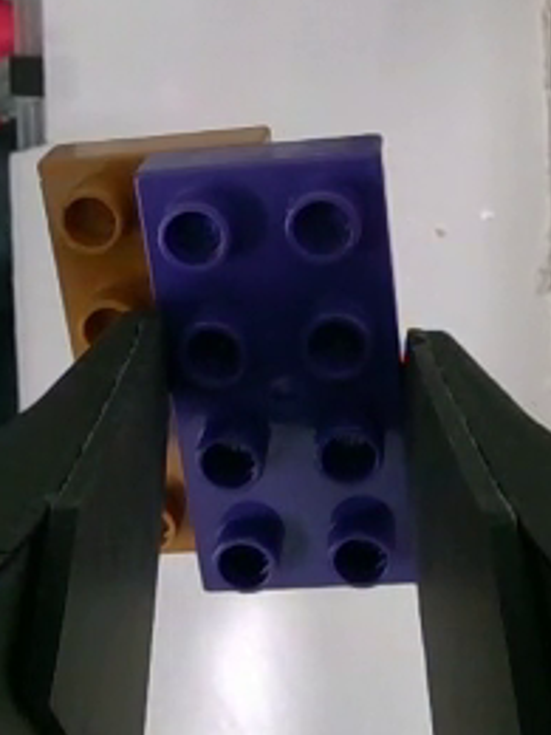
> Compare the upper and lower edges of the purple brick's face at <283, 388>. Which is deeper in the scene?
Lower
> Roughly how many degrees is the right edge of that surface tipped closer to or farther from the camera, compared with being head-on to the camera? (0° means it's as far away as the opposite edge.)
6 degrees closer
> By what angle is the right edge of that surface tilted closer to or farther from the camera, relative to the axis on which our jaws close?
5 degrees closer
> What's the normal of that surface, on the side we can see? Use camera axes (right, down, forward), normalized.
[-0.10, 0.42, -0.90]
